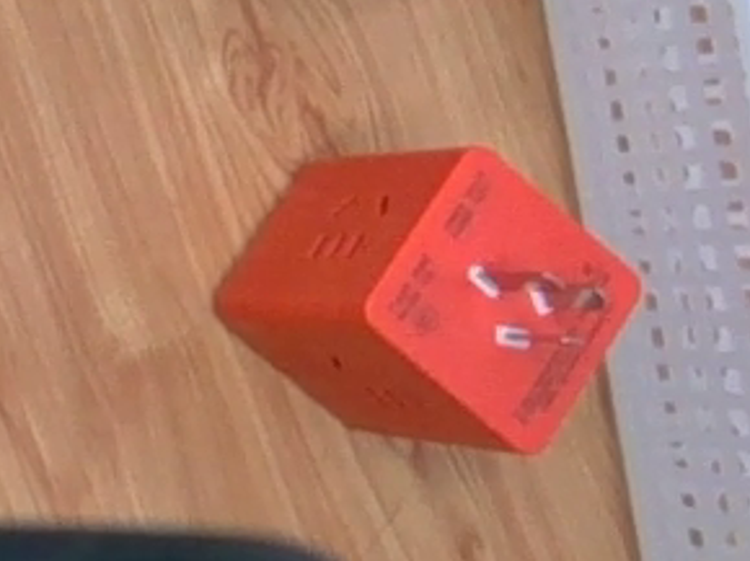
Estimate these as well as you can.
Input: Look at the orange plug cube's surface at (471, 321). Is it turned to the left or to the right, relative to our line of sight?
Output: Right.
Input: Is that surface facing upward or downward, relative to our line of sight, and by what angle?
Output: 0 degrees.
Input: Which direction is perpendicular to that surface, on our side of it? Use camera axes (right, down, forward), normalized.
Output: (0.63, -0.02, -0.77)
